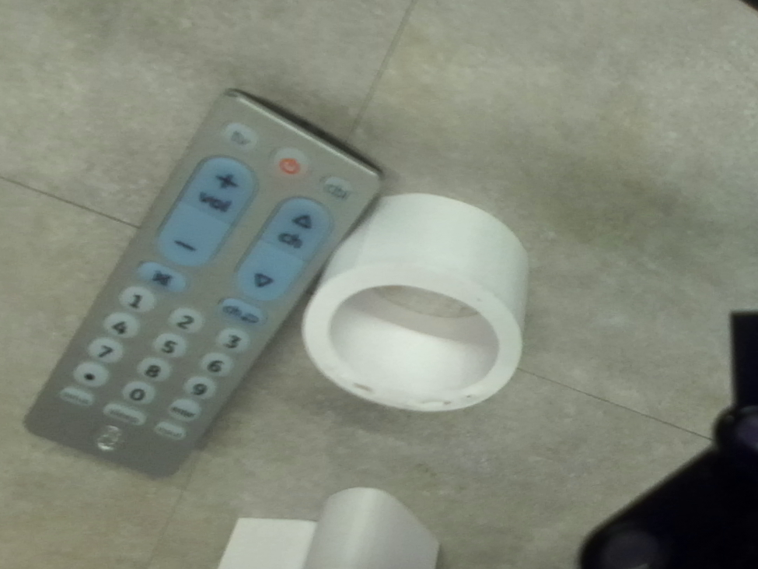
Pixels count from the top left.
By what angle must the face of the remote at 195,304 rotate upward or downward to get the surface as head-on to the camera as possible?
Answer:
turn it upward by 37 degrees
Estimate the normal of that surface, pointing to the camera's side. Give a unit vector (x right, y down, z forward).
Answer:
x=-0.16, y=0.56, z=-0.81
